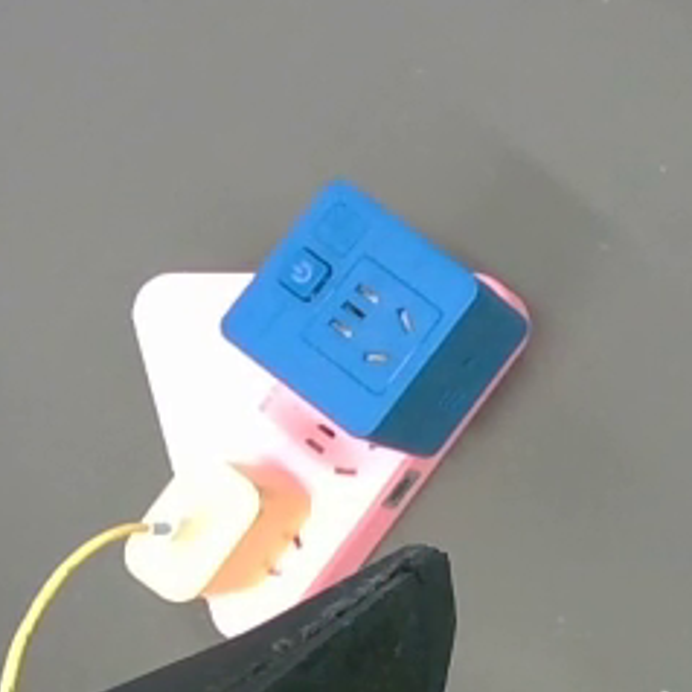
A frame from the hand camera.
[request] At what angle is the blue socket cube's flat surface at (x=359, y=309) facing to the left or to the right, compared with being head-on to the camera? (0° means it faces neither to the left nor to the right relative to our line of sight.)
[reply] 22° to the left
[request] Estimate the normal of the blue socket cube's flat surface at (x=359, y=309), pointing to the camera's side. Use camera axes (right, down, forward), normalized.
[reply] (-0.37, -0.18, -0.91)
